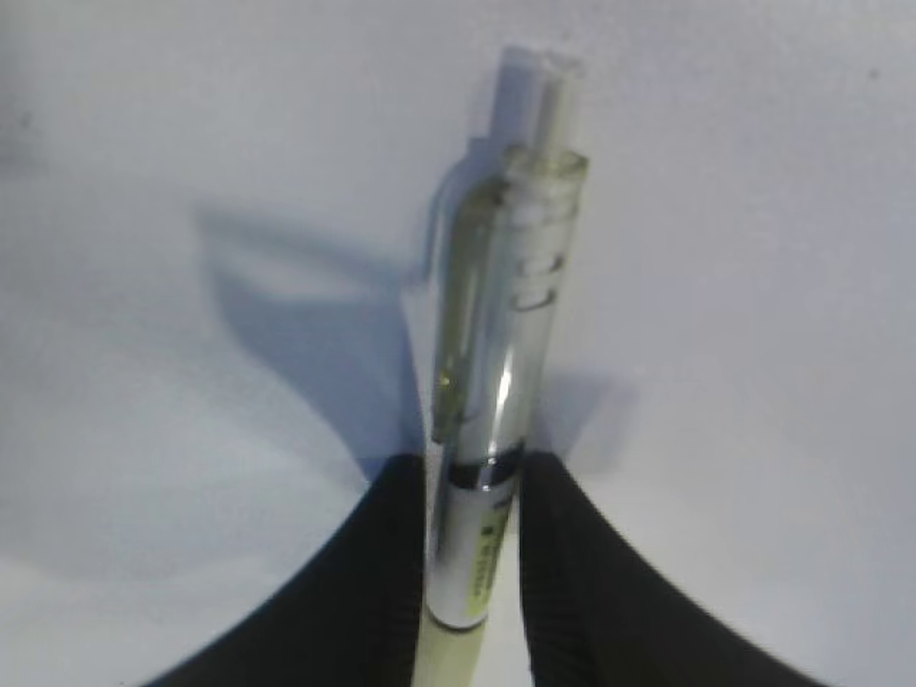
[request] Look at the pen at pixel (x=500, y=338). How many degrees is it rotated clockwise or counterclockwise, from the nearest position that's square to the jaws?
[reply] 7 deg CW
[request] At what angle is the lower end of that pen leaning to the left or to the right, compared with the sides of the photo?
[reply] 11 deg left
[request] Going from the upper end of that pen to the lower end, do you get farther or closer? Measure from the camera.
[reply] farther
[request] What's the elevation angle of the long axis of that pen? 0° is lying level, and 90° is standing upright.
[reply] 2 deg
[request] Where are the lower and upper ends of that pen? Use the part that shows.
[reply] (x=446, y=626) and (x=554, y=53)
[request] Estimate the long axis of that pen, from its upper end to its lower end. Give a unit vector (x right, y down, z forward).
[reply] (-0.13, 0.86, 0.49)
